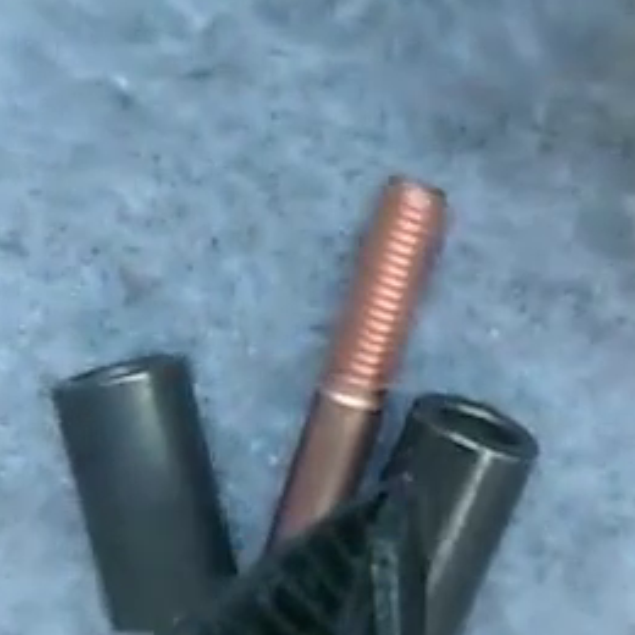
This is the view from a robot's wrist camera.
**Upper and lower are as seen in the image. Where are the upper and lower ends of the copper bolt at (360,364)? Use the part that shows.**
(422,183) and (296,550)

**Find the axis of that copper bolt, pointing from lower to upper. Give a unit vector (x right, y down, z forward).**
(0.31, -0.94, -0.17)

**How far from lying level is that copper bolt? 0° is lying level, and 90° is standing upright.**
5 degrees

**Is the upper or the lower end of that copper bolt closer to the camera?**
The upper end

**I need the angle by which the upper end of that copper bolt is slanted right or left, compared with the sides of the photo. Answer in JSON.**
{"direction": "right", "degrees": 19}

